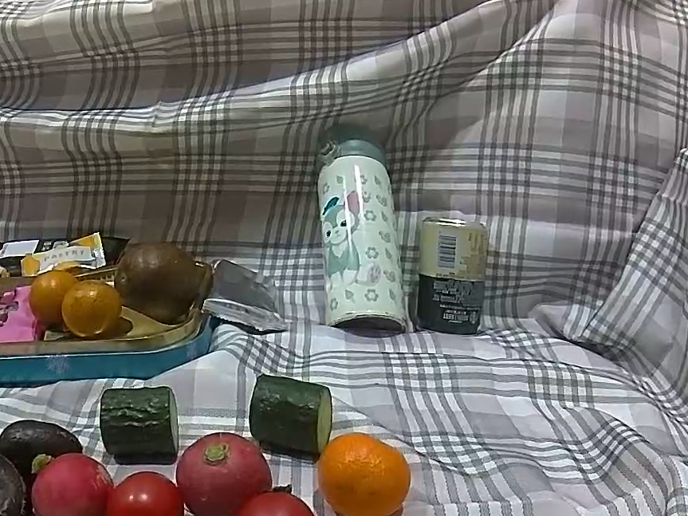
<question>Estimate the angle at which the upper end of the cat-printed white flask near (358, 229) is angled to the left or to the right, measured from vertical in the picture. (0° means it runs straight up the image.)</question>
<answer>left by 6°</answer>
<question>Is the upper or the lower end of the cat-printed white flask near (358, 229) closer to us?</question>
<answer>lower</answer>
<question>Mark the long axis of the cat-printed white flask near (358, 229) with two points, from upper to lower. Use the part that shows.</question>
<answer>(345, 126) and (367, 334)</answer>
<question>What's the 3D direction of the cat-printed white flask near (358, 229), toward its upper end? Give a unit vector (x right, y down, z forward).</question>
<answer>(-0.06, -0.88, 0.47)</answer>
